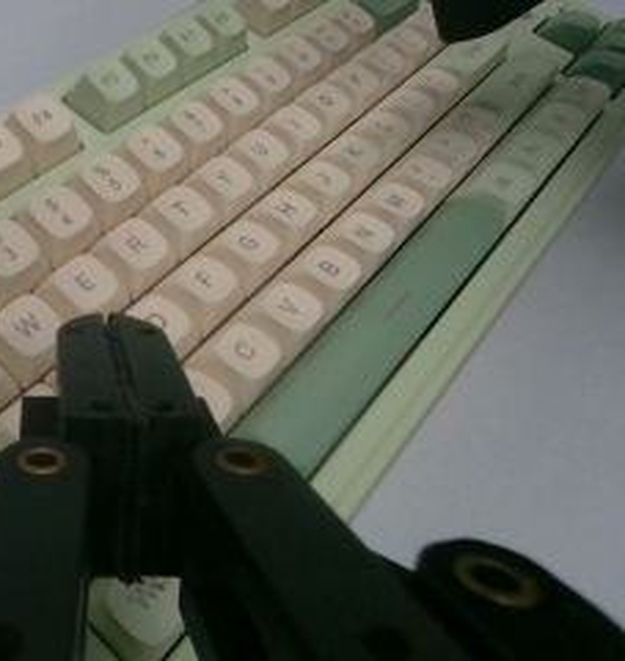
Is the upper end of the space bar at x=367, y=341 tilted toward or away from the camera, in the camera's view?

away

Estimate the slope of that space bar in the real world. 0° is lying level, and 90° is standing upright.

1°

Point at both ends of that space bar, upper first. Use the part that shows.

x=487, y=201 and x=263, y=462

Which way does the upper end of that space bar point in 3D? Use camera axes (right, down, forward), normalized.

(0.48, -0.56, 0.67)

